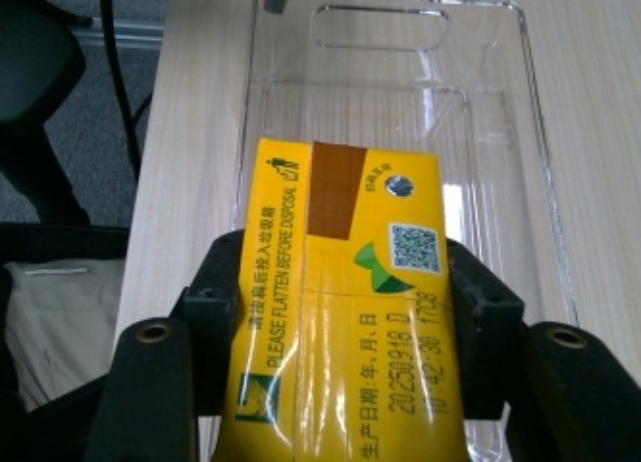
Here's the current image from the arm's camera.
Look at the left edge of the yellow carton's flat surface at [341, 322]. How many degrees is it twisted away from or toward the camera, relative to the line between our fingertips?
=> Away by 1 degree
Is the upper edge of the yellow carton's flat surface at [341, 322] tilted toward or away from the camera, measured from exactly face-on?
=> Away
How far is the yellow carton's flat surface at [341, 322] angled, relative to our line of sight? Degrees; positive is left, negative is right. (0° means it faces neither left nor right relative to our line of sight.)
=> -6
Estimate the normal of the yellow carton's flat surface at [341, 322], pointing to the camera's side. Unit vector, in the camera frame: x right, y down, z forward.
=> (0.06, -0.43, -0.90)
